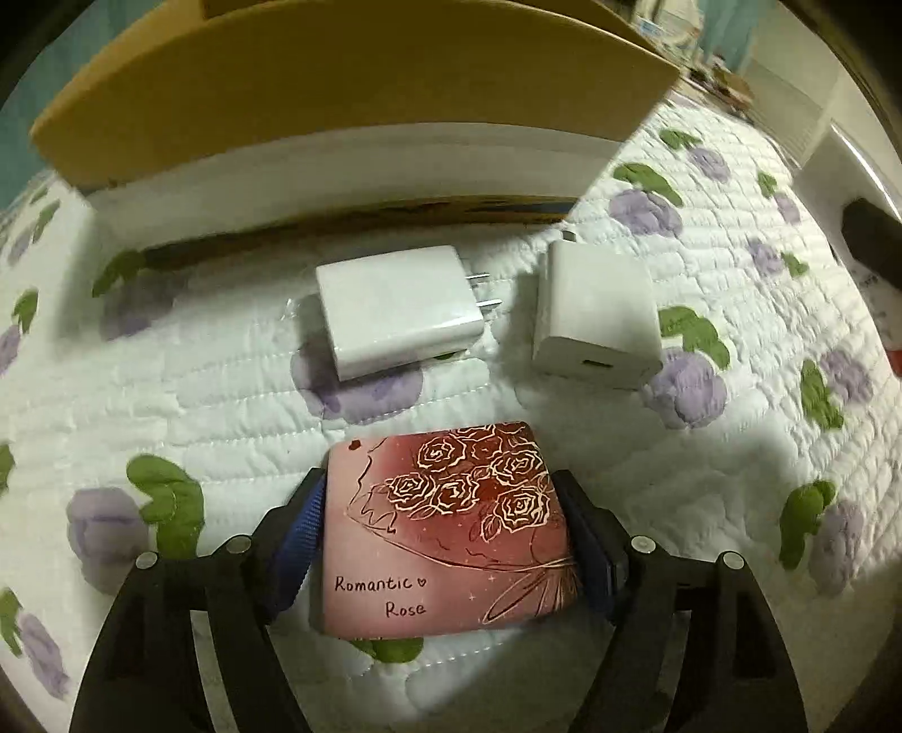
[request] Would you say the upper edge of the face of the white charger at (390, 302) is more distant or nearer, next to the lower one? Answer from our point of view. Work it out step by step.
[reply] Normal (right, down, forward): [0.28, -0.34, -0.90]
Result: More distant
